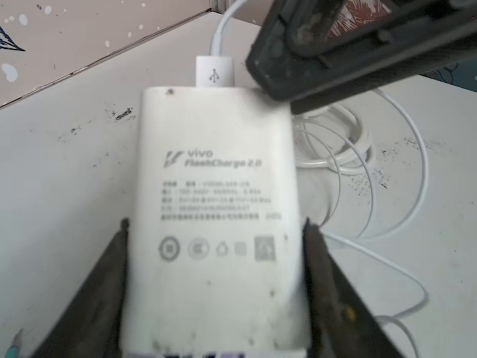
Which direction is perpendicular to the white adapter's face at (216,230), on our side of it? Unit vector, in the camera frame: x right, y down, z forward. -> x=0.11, y=-0.09, z=-0.99
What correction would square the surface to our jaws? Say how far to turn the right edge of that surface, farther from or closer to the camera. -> turn it 2° closer to the camera
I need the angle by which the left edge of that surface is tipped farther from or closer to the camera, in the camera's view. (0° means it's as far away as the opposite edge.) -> 3° closer to the camera
